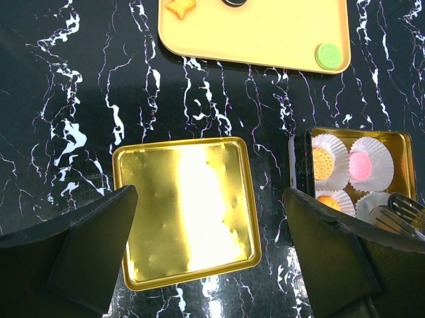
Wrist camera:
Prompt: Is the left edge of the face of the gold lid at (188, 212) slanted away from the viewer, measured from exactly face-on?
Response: no

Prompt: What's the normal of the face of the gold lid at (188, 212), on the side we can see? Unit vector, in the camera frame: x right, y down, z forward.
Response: x=0.24, y=-0.12, z=-0.96

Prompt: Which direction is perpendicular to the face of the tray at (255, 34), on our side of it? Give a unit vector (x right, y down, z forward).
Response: x=0.23, y=-0.13, z=-0.96

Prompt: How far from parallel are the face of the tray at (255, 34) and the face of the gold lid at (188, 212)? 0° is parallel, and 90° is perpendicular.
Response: 0 deg

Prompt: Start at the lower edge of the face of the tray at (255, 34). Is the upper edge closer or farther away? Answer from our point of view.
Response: farther away

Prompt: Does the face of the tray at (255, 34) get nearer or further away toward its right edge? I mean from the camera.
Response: further away

